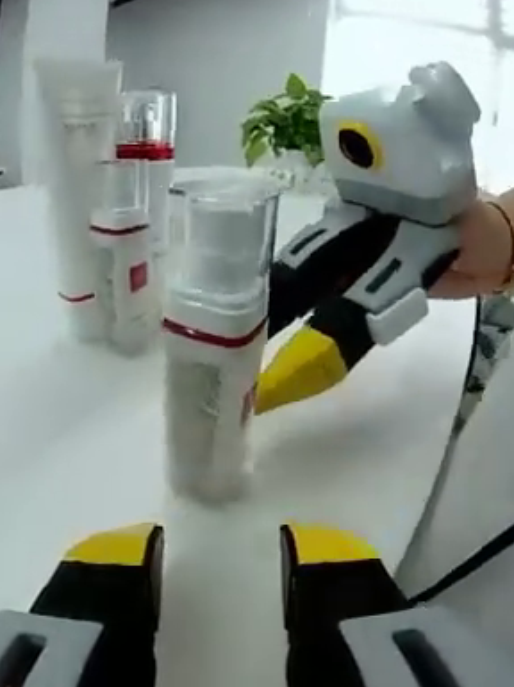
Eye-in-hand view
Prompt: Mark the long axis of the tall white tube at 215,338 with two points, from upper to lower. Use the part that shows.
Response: 231,178 and 199,500

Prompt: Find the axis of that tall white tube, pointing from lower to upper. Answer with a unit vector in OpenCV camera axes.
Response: x=0.14, y=-0.88, z=-0.45

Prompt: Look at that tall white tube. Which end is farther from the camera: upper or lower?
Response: Lower.

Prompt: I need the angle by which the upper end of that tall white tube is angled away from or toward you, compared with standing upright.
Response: 3 deg away.

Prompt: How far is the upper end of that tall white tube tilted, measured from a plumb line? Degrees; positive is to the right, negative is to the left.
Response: 0

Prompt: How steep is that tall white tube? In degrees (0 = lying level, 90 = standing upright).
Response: 87 deg.

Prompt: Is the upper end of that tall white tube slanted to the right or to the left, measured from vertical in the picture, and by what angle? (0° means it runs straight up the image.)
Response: 6 deg right.

